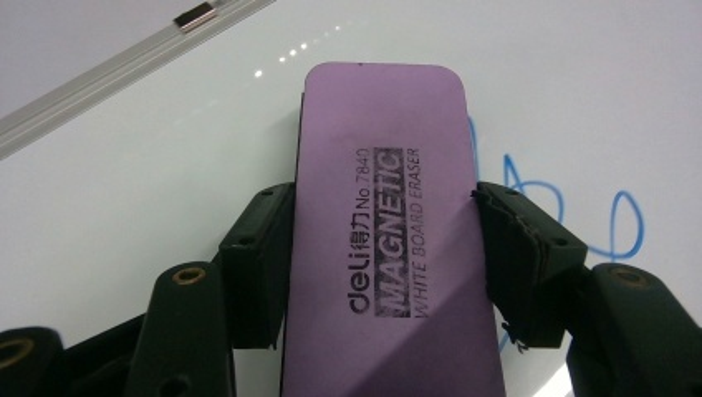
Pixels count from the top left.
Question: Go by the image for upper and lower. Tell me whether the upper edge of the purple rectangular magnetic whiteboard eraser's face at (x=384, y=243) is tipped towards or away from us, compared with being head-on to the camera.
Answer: Away

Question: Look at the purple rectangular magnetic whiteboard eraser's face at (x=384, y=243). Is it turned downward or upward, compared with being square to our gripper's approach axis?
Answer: Up

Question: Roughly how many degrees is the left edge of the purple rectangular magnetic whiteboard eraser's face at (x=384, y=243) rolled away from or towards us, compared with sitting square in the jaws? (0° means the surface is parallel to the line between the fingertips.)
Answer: 2° towards

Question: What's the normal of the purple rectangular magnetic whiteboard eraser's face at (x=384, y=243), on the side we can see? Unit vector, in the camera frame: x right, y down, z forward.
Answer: (0.03, -0.38, -0.93)

